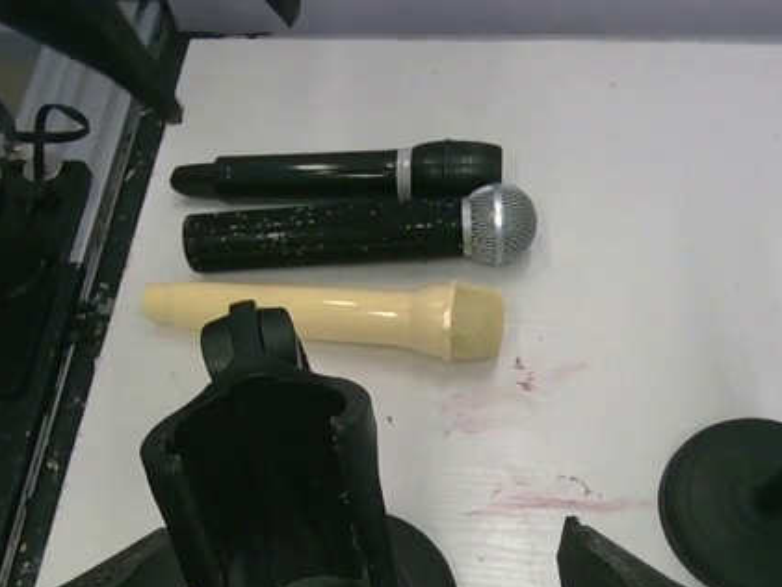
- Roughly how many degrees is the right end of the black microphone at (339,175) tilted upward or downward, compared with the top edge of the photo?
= upward by 3 deg
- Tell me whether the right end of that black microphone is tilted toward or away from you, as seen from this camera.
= toward me
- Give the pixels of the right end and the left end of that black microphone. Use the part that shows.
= (502,167) and (171,185)
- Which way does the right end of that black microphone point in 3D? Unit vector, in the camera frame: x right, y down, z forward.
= (0.99, -0.03, -0.16)
